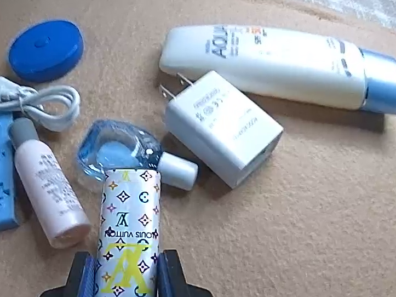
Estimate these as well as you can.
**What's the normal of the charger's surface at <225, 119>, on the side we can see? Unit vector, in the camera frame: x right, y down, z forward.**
x=0.04, y=-0.47, z=-0.88

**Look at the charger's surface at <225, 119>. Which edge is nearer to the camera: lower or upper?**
lower

